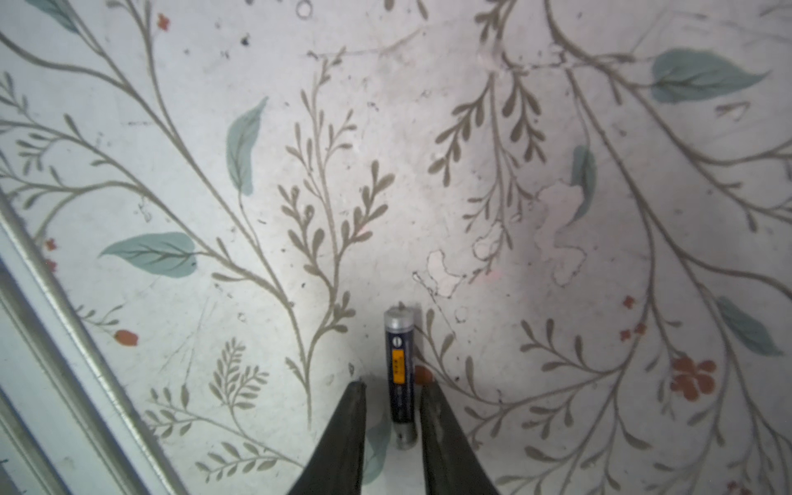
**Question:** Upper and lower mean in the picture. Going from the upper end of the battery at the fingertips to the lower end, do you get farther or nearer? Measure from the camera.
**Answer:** farther

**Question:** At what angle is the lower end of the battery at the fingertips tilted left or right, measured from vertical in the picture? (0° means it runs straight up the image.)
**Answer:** 2 degrees right

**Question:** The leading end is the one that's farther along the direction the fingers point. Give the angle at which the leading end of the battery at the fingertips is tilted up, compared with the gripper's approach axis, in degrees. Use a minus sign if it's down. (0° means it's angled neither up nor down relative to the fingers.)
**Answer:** 73

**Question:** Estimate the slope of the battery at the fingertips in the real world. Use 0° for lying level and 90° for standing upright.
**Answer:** 2 degrees

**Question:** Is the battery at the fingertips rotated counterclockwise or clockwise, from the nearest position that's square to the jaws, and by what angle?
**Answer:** 3 degrees counterclockwise

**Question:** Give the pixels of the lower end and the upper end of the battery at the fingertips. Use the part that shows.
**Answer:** x=404, y=449 and x=398, y=307

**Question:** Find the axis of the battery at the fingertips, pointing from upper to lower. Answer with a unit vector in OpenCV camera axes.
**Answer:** (0.04, 0.98, 0.19)

